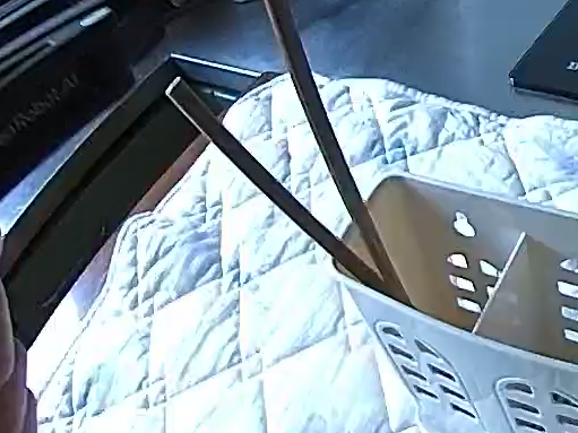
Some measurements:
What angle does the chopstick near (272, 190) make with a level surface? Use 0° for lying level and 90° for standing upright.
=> 65 degrees
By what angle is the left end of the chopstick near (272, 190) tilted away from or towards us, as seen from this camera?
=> 23 degrees towards
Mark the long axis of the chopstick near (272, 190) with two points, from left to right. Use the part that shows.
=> (171, 83) and (382, 290)
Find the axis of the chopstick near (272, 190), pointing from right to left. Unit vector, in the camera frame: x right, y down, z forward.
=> x=-0.69, y=-0.59, z=-0.42
